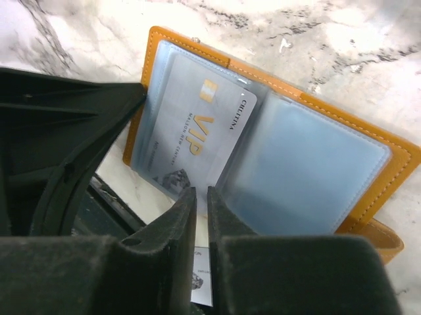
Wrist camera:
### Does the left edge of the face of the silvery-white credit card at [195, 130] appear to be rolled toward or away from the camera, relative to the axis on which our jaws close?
Away from the camera

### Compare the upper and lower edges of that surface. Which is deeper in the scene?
The lower edge

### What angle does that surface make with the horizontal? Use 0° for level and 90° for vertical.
2 deg

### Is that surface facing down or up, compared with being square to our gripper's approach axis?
Up

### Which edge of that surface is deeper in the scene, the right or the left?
The left edge

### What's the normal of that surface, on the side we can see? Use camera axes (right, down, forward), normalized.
x=-0.51, y=0.24, z=-0.83

